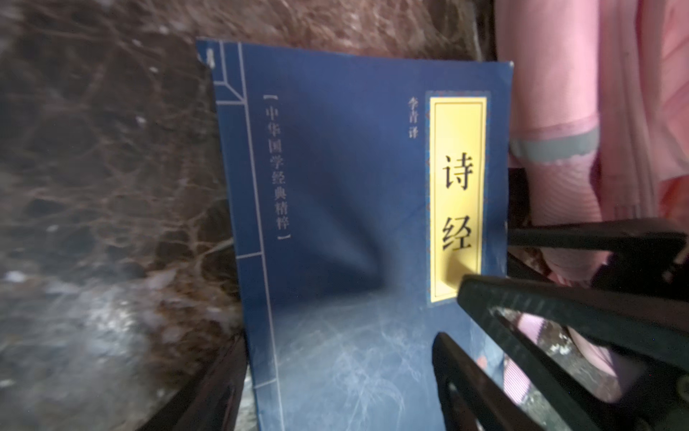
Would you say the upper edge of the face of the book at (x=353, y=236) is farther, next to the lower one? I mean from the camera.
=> no
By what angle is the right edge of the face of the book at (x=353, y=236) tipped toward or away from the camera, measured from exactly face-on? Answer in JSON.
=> {"direction": "away", "degrees": 24}
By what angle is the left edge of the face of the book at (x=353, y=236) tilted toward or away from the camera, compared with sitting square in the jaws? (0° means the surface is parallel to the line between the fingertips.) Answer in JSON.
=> {"direction": "toward", "degrees": 19}
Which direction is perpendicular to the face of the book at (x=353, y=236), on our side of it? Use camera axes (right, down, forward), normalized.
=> x=0.36, y=0.15, z=-0.92
